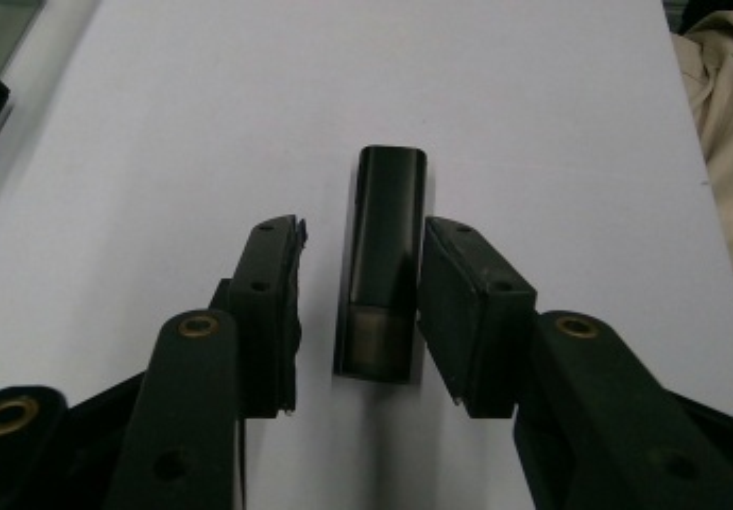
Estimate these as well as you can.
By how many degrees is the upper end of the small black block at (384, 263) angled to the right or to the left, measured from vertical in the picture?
6 deg to the right
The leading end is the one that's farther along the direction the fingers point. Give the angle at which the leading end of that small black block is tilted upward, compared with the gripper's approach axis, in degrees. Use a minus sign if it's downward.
50
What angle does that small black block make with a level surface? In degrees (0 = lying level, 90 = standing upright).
2 deg
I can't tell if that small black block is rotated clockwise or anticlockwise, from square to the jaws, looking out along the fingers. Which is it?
Clockwise
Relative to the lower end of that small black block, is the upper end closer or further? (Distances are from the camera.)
Further
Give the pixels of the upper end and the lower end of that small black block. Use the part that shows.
(397, 146) and (371, 380)
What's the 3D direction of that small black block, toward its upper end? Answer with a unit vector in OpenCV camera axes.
x=0.12, y=-0.91, z=0.39
